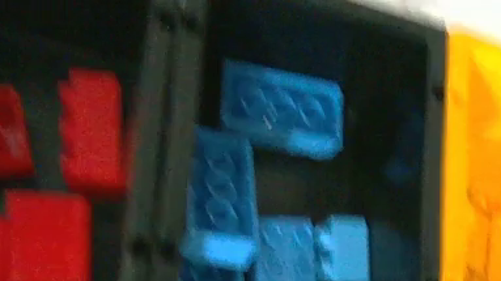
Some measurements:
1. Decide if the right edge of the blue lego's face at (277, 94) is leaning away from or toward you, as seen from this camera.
away
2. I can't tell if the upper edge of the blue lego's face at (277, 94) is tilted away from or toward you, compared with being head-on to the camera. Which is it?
away
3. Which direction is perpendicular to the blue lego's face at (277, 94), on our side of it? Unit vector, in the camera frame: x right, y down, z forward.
[0.27, -0.36, -0.89]
